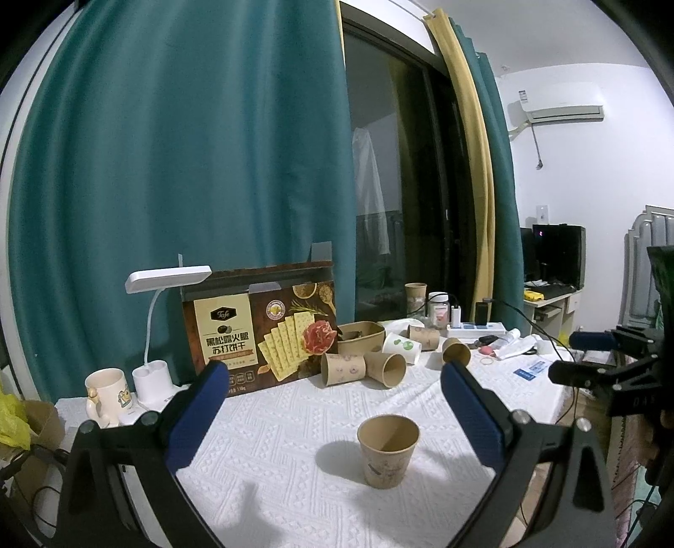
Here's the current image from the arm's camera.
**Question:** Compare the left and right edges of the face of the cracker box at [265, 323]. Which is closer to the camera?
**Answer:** the left edge

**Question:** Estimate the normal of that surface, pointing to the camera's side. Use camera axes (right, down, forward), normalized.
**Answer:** x=0.53, y=0.05, z=-0.85

